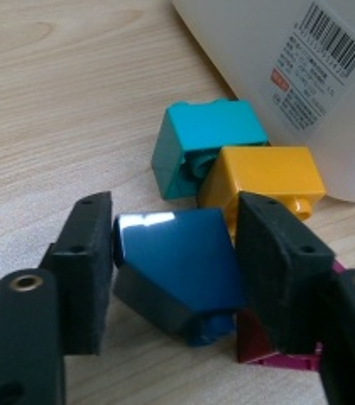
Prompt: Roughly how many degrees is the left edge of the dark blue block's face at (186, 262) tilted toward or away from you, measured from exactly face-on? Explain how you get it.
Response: Normal (right, down, forward): (0.23, -0.52, -0.82)
Result: toward by 16 degrees

